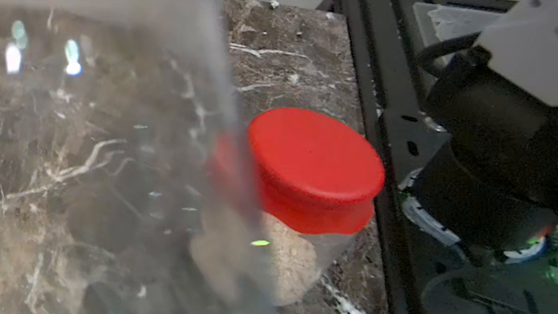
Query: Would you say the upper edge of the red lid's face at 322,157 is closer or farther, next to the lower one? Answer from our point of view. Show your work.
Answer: Normal (right, down, forward): x=0.33, y=-0.63, z=-0.70
Result: Farther
